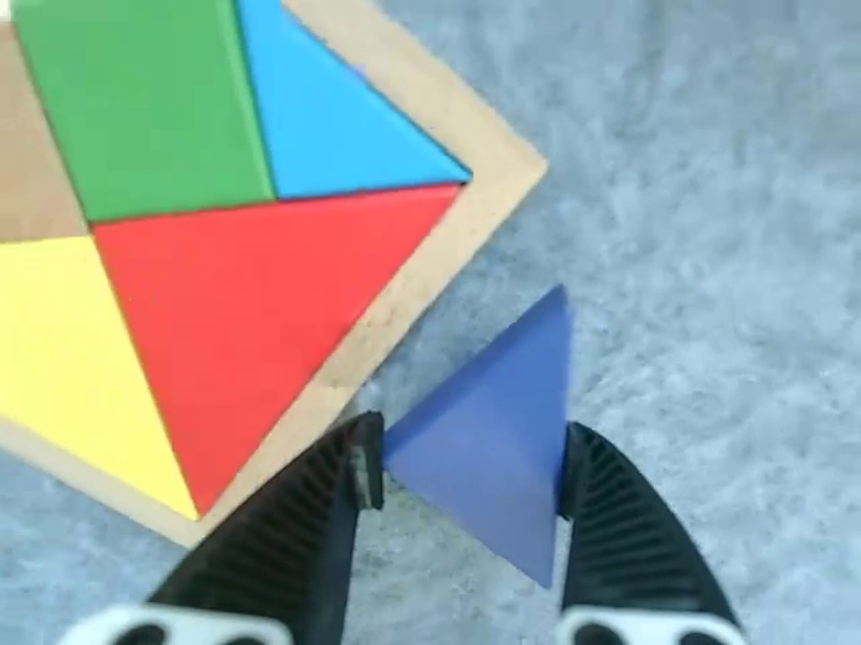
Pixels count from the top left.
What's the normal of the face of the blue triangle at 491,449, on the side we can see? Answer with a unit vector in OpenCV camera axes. (0.02, 0.43, -0.90)
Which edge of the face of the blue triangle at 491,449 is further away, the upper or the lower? the lower edge
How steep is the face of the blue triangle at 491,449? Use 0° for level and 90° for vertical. 4°
